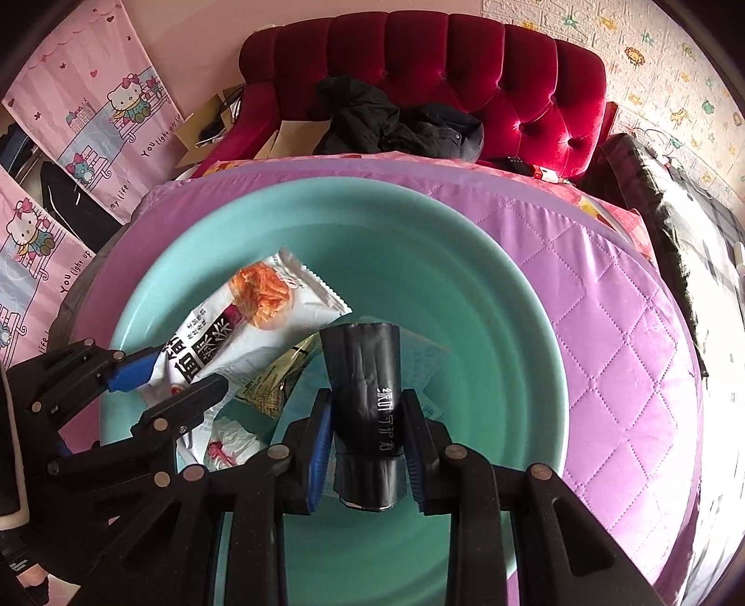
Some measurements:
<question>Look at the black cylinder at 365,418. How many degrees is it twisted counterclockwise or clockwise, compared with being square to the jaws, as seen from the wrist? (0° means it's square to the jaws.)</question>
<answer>5 degrees counterclockwise</answer>
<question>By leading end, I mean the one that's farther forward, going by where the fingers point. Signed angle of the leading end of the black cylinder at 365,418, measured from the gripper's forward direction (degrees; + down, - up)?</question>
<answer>-69</answer>
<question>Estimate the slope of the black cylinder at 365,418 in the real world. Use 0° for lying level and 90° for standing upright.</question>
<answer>17 degrees</answer>
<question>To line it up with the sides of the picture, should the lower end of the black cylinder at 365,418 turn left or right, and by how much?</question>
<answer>turn it 5 degrees left</answer>
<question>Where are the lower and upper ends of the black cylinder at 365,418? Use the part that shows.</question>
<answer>374,511 and 358,323</answer>
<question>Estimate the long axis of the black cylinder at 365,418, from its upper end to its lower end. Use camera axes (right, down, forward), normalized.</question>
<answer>[0.09, 0.98, -0.18]</answer>
